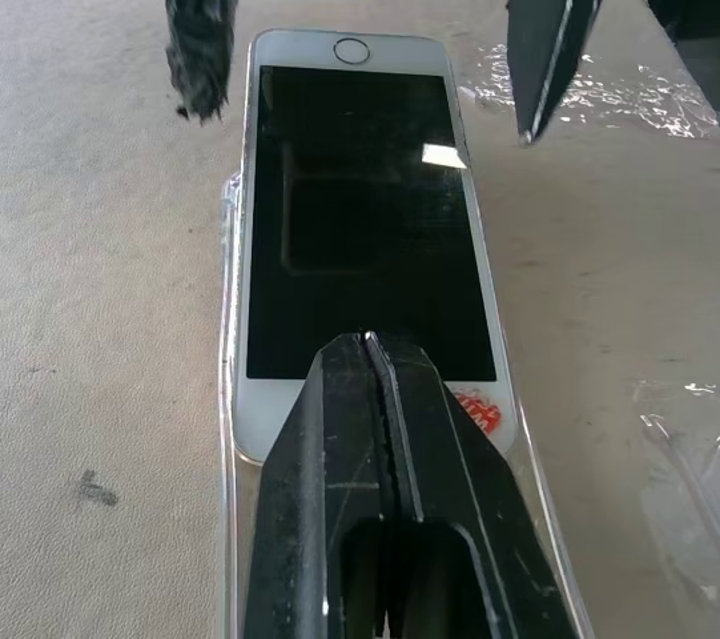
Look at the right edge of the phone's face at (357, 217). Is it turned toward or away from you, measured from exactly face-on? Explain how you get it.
Normal (right, down, forward): x=0.17, y=-0.43, z=-0.88
Result: Away

